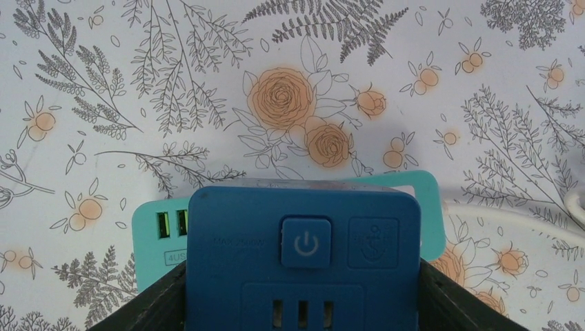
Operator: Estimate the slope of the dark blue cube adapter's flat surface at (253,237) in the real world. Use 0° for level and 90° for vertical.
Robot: 6°
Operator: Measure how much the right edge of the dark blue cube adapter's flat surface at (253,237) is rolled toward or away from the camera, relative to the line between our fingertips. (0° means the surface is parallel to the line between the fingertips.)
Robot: 2° away
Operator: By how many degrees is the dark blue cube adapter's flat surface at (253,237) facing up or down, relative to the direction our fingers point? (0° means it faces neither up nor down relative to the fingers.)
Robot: 27° up
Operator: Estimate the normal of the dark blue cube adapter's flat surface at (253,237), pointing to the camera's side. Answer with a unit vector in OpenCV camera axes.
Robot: (0.00, -0.03, -1.00)
